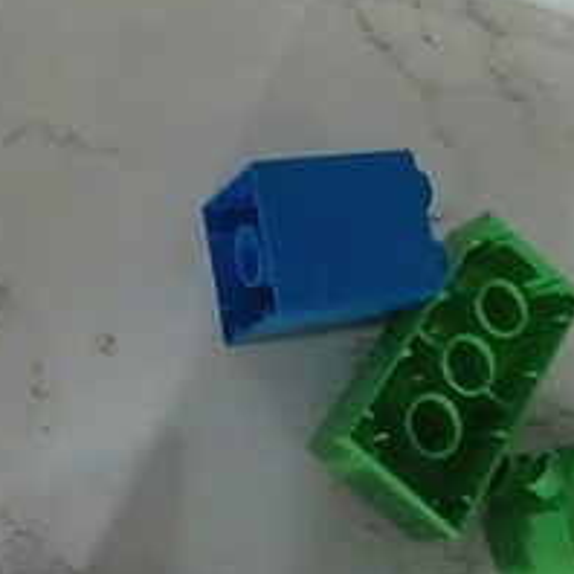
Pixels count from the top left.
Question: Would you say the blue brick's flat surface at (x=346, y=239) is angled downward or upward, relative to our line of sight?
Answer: up

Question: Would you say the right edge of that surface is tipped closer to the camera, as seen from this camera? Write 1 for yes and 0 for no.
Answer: 0

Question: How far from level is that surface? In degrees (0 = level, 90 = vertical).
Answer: 1 degree

